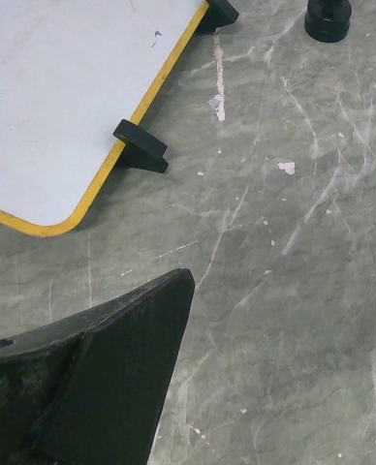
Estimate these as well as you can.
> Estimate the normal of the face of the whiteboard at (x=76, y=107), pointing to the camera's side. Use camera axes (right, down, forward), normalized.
[0.37, -0.20, -0.91]
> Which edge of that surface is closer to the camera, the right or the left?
left
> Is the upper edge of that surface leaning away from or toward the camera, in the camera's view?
away
